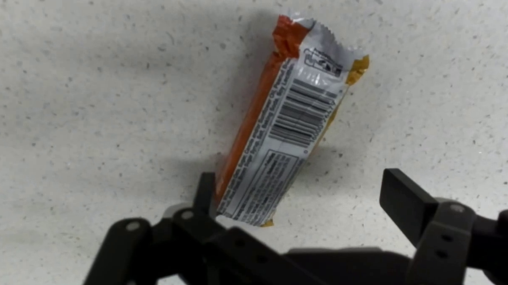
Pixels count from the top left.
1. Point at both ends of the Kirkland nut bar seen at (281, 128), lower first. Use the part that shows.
(232, 220) and (333, 29)
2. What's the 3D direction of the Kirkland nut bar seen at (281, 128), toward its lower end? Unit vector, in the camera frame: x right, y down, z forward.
x=-0.41, y=0.84, z=0.36
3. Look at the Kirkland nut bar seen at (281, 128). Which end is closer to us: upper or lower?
The upper end.
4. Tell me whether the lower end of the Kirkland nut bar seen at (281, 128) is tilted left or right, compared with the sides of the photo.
Left.
